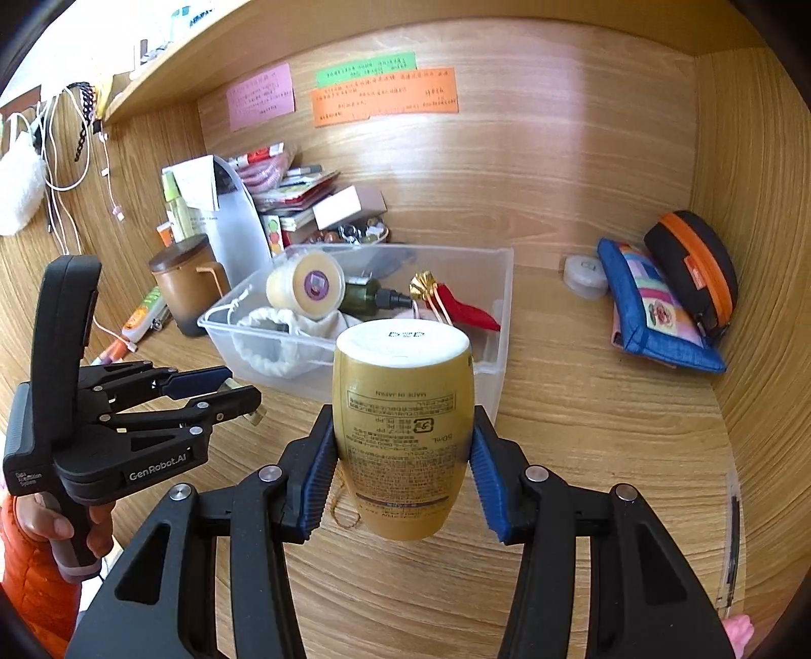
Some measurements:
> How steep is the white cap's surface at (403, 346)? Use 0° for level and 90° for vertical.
19 deg.
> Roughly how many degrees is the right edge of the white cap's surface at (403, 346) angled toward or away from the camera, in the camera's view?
Away by 3 deg.
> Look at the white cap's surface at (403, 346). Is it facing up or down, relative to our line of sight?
Up.
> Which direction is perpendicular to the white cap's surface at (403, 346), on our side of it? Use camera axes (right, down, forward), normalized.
(0.02, -0.94, -0.33)
